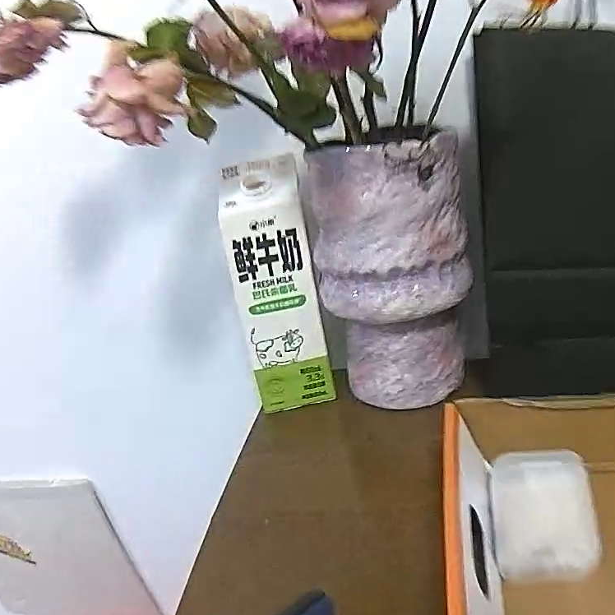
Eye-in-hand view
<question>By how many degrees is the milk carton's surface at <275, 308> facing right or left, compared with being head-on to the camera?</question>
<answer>Left by 2 deg</answer>
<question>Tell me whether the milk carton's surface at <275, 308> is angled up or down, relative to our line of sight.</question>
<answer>Down</answer>
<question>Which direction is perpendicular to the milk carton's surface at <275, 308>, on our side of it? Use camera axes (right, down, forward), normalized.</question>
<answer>x=0.01, y=0.35, z=-0.94</answer>
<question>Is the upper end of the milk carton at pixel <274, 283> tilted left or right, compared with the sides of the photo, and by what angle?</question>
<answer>Left by 11 deg</answer>
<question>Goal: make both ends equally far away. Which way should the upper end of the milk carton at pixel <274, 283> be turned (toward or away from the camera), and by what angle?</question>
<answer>Turn it away from the camera by 17 deg</answer>
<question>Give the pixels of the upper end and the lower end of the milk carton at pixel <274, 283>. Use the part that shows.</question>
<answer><253, 160> and <300, 407></answer>
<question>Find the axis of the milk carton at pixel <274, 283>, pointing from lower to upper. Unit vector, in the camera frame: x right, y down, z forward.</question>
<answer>x=-0.18, y=-0.93, z=-0.33</answer>
